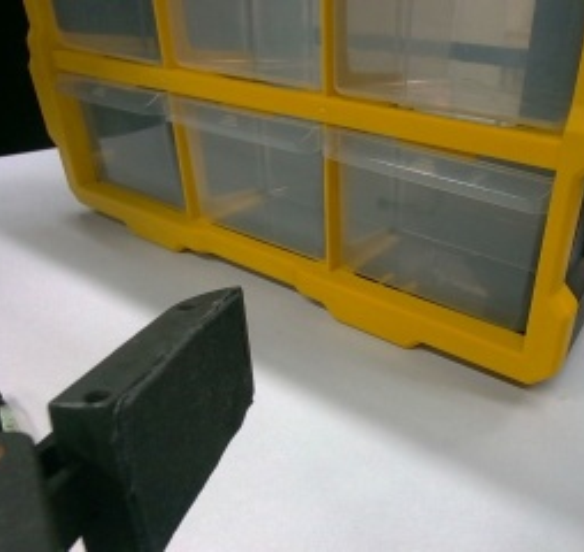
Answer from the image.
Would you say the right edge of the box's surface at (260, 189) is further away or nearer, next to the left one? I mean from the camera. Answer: nearer
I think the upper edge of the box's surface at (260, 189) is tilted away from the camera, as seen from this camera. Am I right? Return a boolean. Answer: false
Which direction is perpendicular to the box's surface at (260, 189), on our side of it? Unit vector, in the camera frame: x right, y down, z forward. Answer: (-0.69, 0.39, -0.62)
